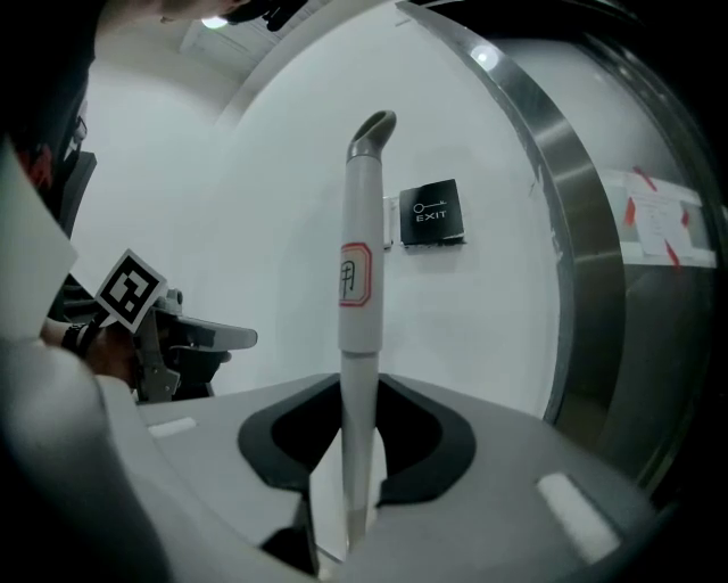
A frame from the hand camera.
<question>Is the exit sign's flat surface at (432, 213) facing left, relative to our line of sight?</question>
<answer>Yep.</answer>
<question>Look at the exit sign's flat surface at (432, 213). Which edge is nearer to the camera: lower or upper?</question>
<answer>Lower.</answer>
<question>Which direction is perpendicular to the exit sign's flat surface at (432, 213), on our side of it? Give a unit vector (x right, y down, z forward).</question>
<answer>x=-0.54, y=-0.08, z=-0.84</answer>
